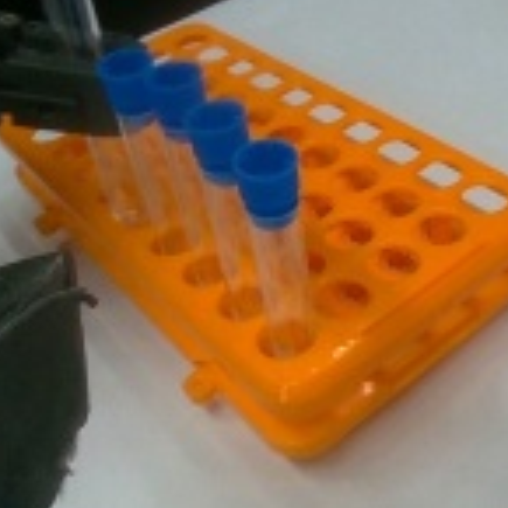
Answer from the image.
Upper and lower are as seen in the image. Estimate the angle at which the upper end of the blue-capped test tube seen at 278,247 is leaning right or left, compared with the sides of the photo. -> 8° left
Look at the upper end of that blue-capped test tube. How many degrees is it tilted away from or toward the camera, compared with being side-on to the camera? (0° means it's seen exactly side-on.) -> 46° toward the camera
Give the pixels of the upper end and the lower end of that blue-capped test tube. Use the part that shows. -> 263,140 and 293,355
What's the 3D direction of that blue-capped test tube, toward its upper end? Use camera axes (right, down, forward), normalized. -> [-0.12, -0.70, -0.71]
